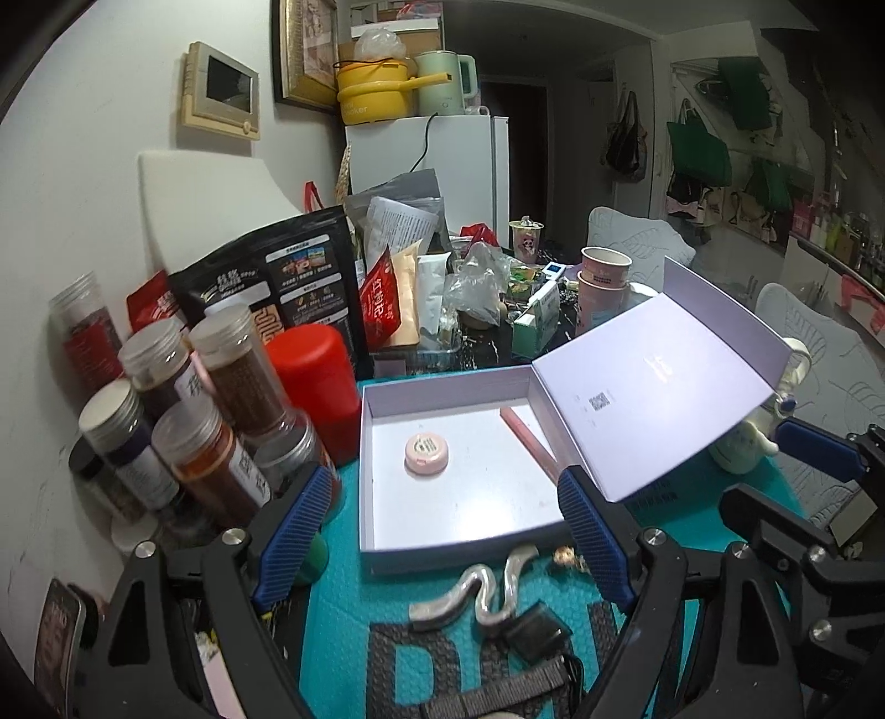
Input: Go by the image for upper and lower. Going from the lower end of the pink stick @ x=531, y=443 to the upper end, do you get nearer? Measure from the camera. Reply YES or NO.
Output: NO
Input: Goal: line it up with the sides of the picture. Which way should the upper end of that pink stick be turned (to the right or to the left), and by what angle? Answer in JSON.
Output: {"turn": "right", "degrees": 39}
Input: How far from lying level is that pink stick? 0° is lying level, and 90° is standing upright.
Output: 2°.
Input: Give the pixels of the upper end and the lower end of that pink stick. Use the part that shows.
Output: x=502, y=407 and x=560, y=479
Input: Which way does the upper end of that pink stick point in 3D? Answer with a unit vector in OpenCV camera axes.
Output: (-0.41, -0.55, 0.73)
